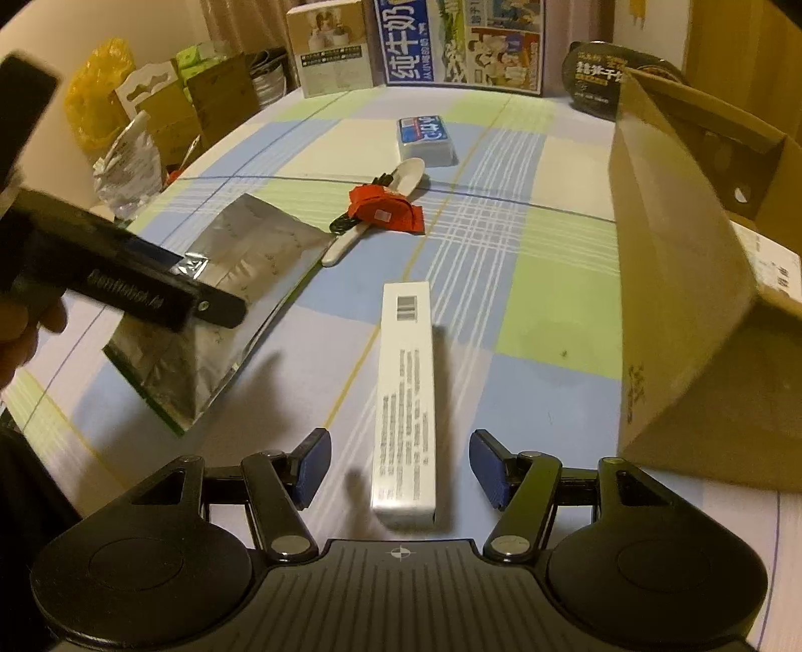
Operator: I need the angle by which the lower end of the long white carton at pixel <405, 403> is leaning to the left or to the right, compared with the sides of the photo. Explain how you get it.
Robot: Ends: lower <404, 525>; upper <407, 280>
Result: To the left by 1°
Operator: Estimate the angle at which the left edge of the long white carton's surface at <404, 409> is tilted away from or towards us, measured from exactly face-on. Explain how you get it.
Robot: Normal (right, down, forward): x=-0.11, y=-0.63, z=-0.77
Result: Away from us by 6°
